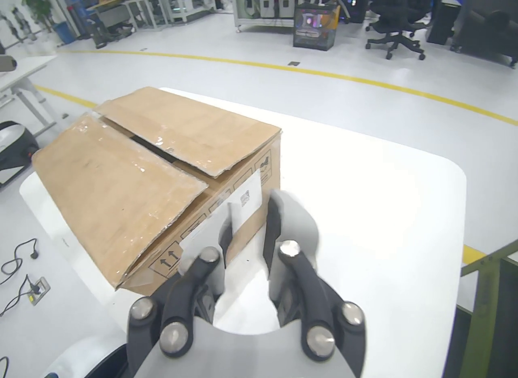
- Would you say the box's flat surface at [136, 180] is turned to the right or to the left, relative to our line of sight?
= Left.
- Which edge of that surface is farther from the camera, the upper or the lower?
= Upper.
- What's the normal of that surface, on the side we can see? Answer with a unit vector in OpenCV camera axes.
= [-0.13, -0.61, -0.78]
